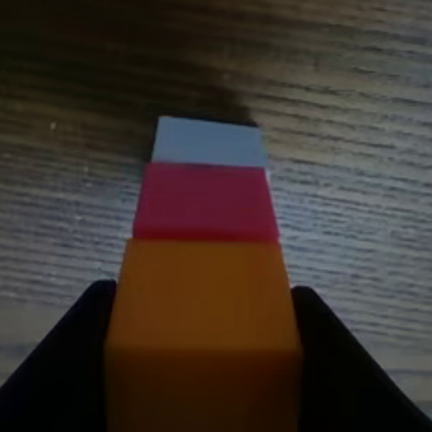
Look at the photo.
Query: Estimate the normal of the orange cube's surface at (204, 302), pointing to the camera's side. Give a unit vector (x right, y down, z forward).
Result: [0.07, -0.84, -0.54]
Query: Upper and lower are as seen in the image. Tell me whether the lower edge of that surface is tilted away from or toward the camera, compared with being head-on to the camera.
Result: Toward
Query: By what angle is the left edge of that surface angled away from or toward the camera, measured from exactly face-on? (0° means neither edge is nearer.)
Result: Toward by 6 deg
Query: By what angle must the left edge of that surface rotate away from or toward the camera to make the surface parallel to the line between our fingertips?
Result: Turn it away from the camera by 4 deg
